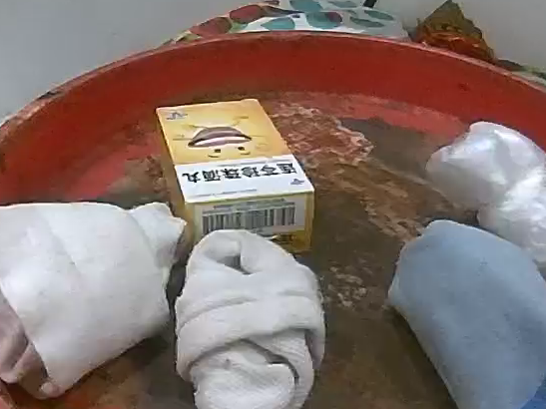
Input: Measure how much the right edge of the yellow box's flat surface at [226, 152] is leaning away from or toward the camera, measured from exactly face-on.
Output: 0°
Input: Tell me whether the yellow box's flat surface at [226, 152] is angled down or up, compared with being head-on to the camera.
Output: up
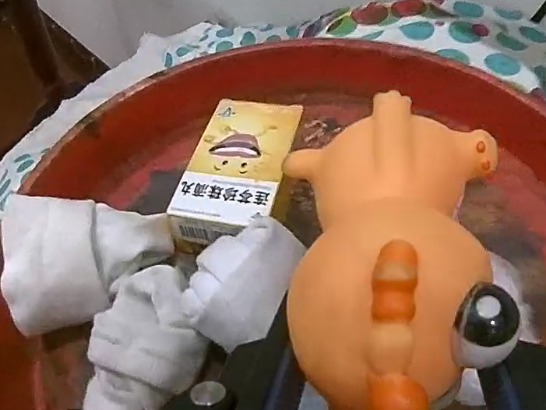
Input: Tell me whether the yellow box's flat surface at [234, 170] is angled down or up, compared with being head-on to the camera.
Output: up
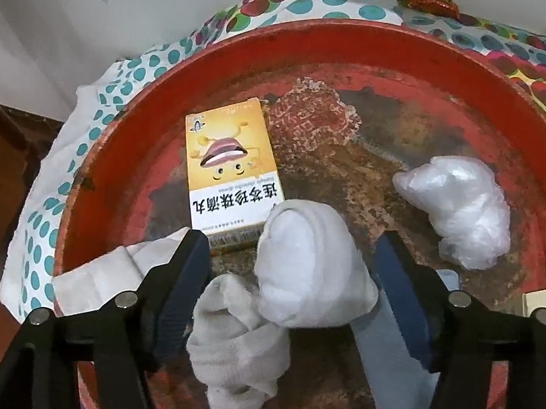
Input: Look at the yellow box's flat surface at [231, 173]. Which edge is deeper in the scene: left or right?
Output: the left edge
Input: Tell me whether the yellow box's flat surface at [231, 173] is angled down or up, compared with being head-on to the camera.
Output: up
